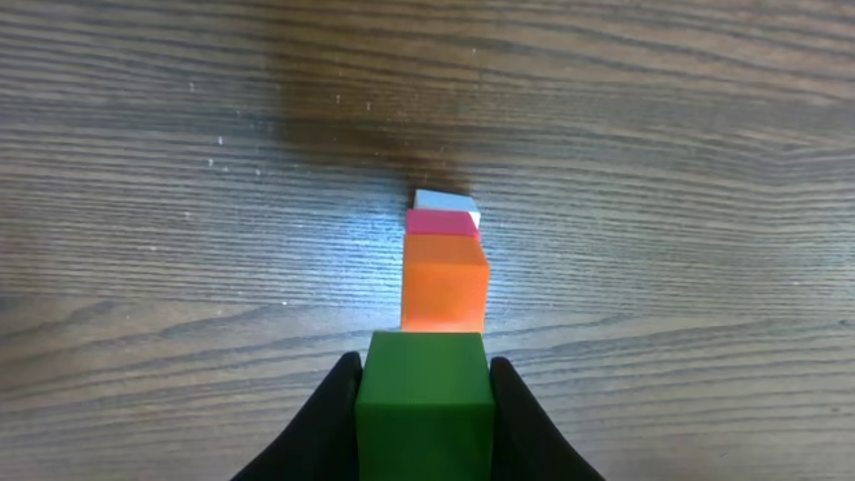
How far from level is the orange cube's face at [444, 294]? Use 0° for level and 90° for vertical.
11 degrees
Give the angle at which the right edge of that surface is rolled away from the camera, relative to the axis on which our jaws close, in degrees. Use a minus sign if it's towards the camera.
3
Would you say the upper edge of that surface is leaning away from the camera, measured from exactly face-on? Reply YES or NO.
NO
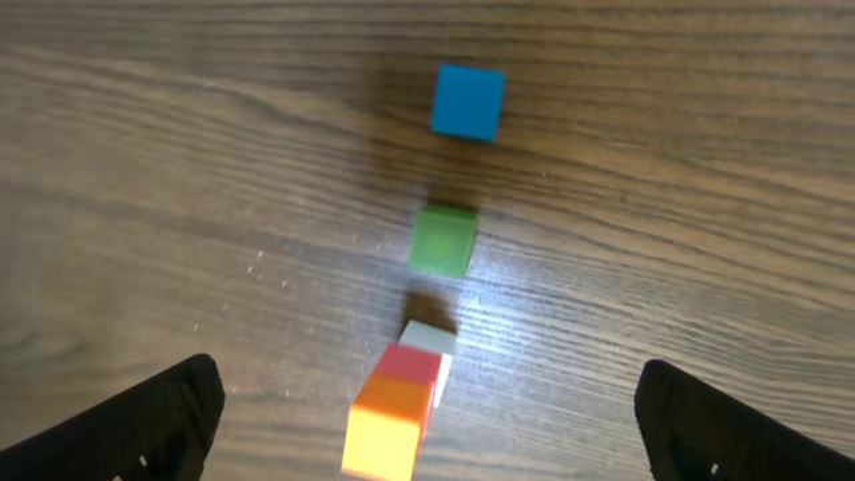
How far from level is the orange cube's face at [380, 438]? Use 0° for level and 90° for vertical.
7 degrees
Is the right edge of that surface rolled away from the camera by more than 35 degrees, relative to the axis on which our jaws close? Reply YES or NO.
NO
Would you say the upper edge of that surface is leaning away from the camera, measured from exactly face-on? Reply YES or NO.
NO
